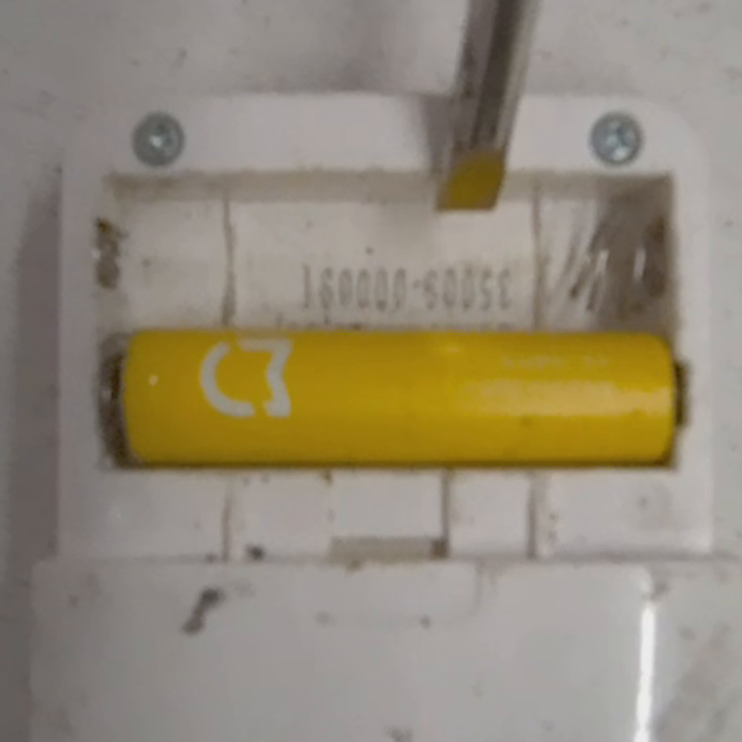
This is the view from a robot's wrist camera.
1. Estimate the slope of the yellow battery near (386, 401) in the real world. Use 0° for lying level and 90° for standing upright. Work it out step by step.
Ends: right (679, 398); left (102, 404)
Axis, left to right (right, down, forward): x=1.00, y=-0.02, z=-0.02
Up: x=-0.08, y=0.03, z=-1.00
Result: 4 deg
